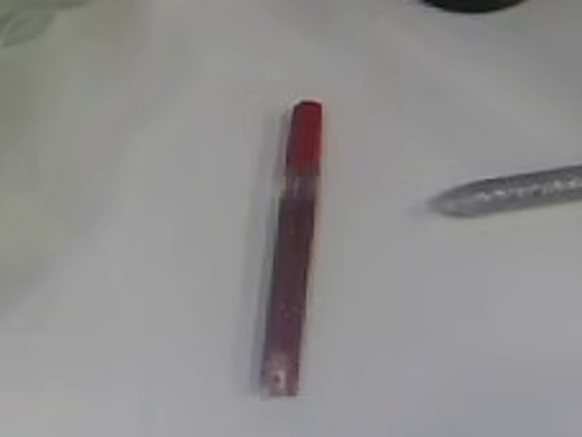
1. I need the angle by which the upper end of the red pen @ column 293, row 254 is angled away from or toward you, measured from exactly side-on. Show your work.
Ends: upper column 310, row 103; lower column 276, row 397
Axis, lower to upper (right, down, forward): (0.07, -0.85, 0.53)
Result: away by 31°
